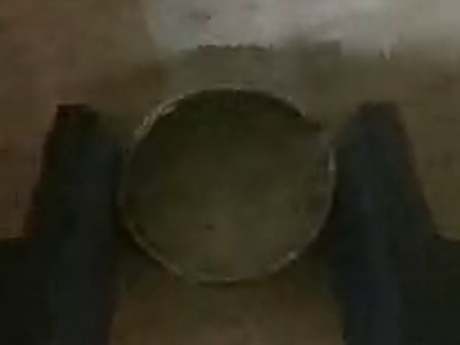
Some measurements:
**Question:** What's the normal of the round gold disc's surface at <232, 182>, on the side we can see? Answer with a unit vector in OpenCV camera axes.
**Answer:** (0.06, 0.02, -1.00)

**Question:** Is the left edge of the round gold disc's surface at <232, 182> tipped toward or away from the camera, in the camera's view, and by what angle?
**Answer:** toward the camera by 3°

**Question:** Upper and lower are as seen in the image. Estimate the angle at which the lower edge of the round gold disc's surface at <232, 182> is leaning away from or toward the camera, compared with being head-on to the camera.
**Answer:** away from the camera by 2°

